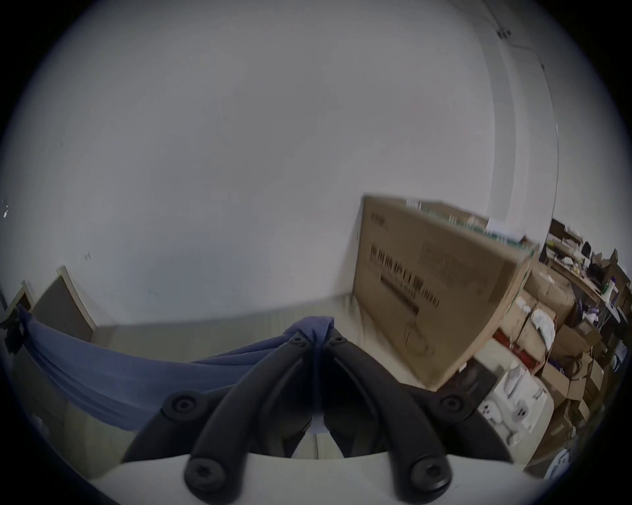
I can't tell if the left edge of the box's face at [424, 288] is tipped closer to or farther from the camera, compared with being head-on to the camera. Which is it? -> Farther.
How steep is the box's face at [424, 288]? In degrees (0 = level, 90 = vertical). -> 89 degrees.
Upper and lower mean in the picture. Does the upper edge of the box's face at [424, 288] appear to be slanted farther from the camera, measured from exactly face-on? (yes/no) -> No.
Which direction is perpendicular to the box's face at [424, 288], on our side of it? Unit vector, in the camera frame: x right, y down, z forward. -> (-0.95, 0.11, -0.30)
